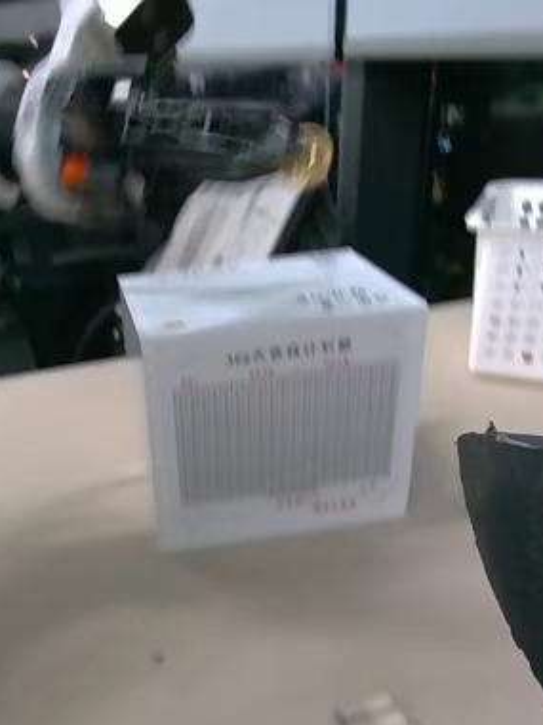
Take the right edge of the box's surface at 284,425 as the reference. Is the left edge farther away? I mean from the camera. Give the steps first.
Normal (right, down, forward): [0.16, 0.32, -0.93]
Result: No

